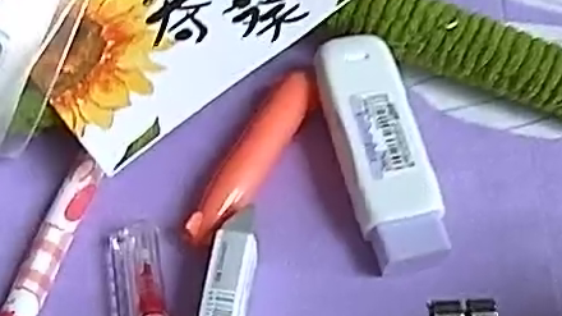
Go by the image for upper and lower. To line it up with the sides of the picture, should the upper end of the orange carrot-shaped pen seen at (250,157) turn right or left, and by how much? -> Turn it 36 degrees left
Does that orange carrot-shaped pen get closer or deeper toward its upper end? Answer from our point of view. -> Deeper
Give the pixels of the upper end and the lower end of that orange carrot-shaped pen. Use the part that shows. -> (314,72) and (189,244)
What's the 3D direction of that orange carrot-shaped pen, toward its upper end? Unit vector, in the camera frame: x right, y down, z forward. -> x=0.51, y=-0.72, z=0.47
